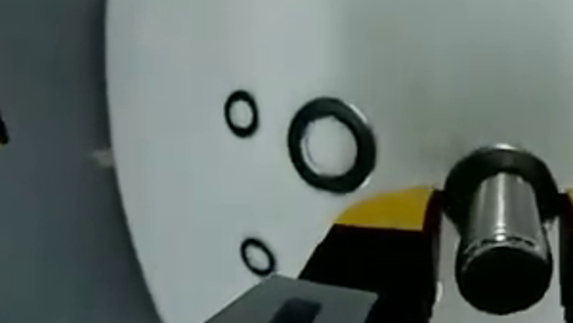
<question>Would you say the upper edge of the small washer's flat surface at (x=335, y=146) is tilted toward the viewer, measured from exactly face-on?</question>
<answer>Yes.</answer>
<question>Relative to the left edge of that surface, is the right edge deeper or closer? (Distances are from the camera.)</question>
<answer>Closer.</answer>
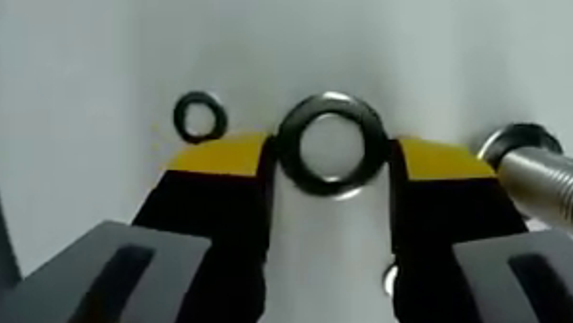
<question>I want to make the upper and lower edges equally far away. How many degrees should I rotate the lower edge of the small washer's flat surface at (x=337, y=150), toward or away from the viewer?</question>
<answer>Turn it toward the viewer by 11 deg.</answer>
